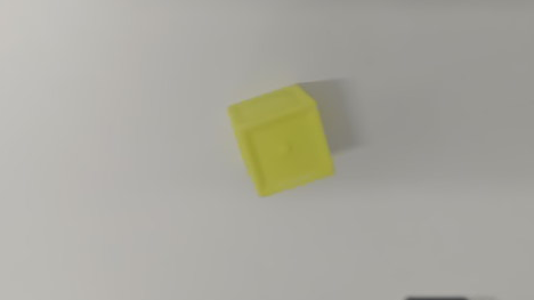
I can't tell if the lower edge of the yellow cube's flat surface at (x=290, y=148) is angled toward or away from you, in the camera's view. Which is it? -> Away
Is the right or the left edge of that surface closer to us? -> Left
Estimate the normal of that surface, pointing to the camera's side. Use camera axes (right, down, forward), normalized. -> [0.17, 0.30, -0.94]
